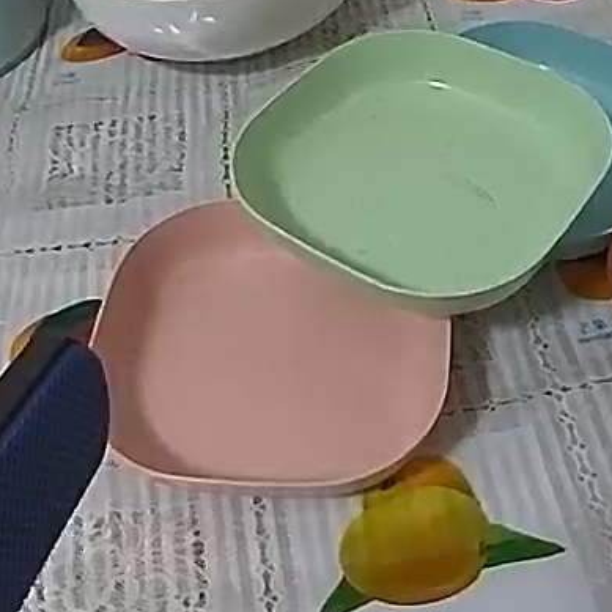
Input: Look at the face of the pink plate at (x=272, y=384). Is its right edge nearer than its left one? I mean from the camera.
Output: Yes
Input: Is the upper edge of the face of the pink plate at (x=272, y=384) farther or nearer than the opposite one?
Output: Farther
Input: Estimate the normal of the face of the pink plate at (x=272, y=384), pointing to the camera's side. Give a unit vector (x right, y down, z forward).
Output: (-0.19, -0.59, -0.79)
